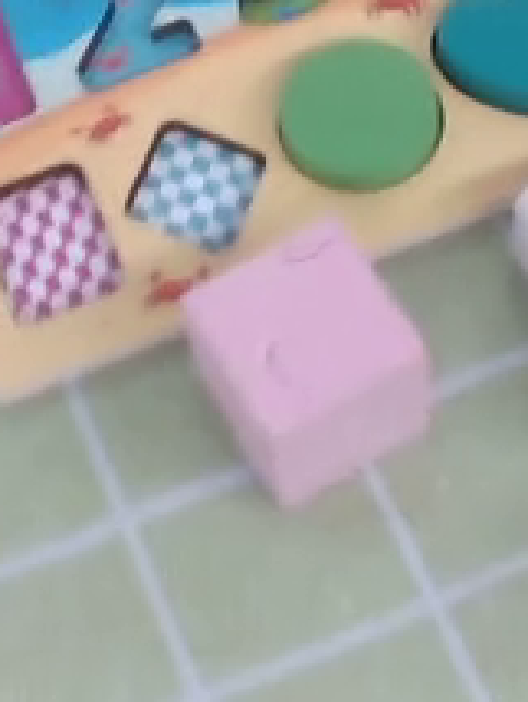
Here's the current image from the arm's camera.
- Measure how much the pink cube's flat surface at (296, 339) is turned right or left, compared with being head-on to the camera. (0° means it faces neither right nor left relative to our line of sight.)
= Left by 6 deg.
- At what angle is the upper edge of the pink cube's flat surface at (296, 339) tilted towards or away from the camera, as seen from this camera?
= Away by 27 deg.
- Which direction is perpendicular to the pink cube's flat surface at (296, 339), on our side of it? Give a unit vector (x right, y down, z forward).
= x=-0.11, y=-0.45, z=-0.88
